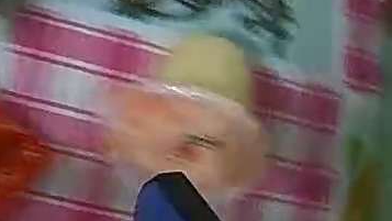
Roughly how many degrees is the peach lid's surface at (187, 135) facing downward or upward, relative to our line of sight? downward by 46 degrees
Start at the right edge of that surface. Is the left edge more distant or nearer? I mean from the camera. more distant
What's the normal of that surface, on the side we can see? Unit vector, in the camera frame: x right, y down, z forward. (-0.16, 0.69, -0.71)
